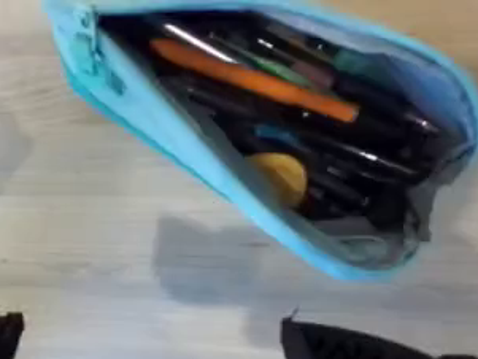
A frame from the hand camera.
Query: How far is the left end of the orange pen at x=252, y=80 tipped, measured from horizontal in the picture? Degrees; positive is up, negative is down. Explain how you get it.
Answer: Ends: left x=150, y=45; right x=356, y=116
Result: 19
